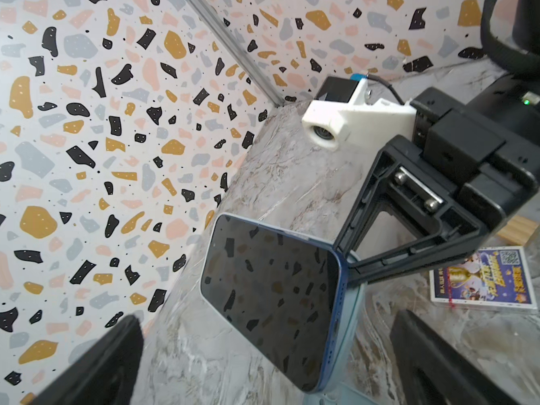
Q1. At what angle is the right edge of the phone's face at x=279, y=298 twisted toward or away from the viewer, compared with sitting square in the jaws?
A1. Toward the viewer by 45°.

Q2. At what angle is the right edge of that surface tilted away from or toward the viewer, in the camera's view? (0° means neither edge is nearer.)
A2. Toward the viewer by 42°.

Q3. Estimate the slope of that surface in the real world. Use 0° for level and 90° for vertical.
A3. 15°.

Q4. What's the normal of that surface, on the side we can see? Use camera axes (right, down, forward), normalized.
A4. [-0.70, -0.27, -0.67]

